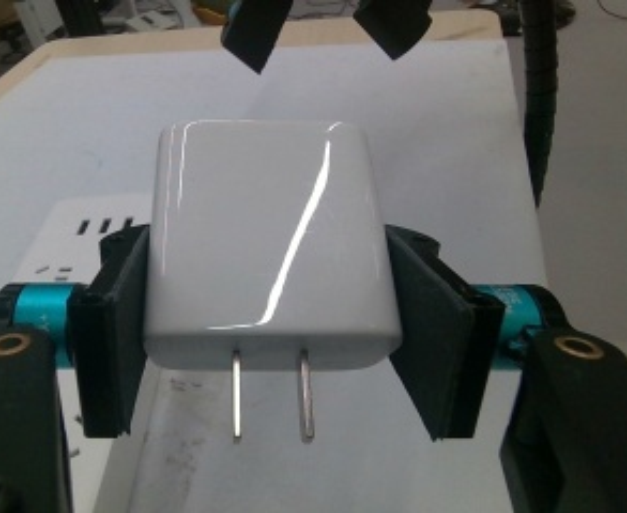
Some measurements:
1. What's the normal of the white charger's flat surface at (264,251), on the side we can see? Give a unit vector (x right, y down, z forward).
[0.18, -0.44, -0.88]
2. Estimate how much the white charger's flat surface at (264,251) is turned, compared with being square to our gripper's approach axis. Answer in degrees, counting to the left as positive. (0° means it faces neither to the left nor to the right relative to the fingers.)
-1
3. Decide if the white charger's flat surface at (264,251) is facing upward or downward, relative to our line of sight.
up
